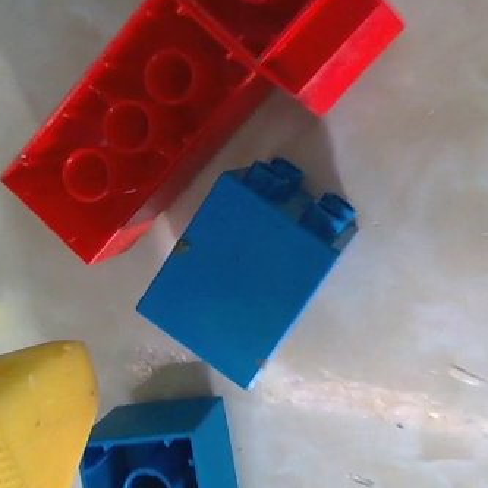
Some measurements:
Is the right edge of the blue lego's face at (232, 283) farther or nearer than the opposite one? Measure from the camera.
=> nearer
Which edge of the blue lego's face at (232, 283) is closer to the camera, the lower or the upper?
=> upper
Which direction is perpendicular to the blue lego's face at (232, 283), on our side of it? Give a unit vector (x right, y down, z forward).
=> [-0.32, 0.18, -0.93]
